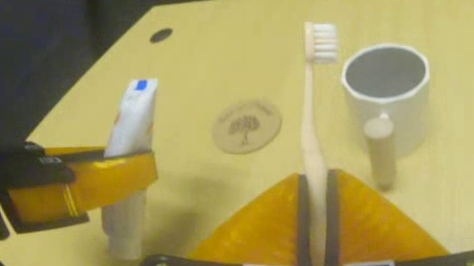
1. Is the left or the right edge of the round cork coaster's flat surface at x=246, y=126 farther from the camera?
Left
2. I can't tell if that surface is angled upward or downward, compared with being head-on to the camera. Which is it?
Up
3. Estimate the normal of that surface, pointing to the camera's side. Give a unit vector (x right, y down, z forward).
x=-0.34, y=-0.60, z=-0.73
